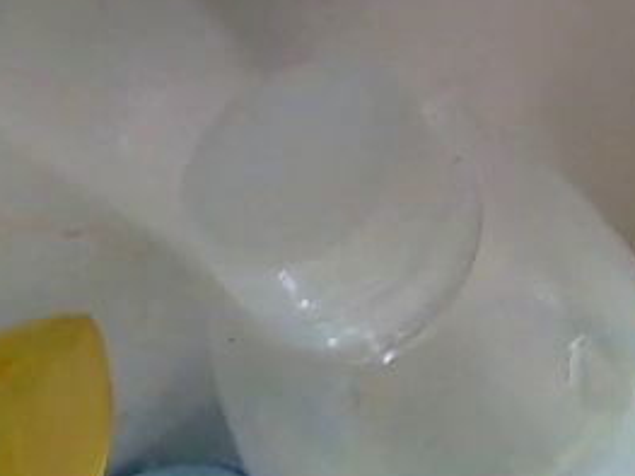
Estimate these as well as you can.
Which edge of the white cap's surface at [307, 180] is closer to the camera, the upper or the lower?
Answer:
Upper.
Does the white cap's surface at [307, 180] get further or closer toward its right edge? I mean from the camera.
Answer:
Further.
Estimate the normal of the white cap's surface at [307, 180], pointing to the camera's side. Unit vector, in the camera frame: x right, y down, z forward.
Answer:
(0.40, 0.65, -0.65)
